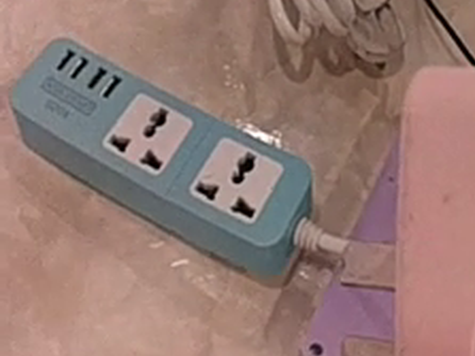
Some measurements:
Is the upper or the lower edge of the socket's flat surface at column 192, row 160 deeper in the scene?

Upper.

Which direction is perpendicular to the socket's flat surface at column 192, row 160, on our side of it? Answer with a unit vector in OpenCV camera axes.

x=0.03, y=-0.49, z=-0.87

